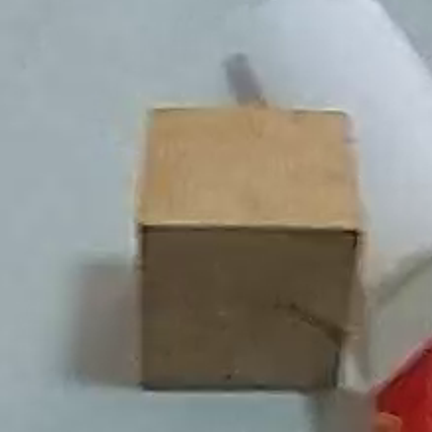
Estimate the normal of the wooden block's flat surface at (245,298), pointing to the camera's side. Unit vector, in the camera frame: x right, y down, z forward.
[0.00, 0.58, -0.82]
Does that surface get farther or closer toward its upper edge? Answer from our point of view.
Closer
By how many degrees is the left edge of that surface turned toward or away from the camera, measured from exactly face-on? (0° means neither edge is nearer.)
Toward the camera by 1°
